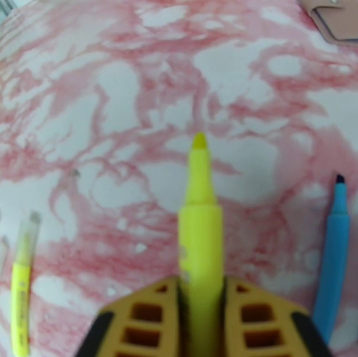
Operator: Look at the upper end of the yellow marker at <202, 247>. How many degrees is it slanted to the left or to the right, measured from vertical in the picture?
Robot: to the left by 1°
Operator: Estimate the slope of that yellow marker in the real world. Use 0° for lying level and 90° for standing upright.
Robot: 4°
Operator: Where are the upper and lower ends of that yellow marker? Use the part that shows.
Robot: <201, 132> and <204, 356>
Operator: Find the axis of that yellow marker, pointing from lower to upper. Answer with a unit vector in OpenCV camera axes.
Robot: x=0.01, y=-0.98, z=0.22
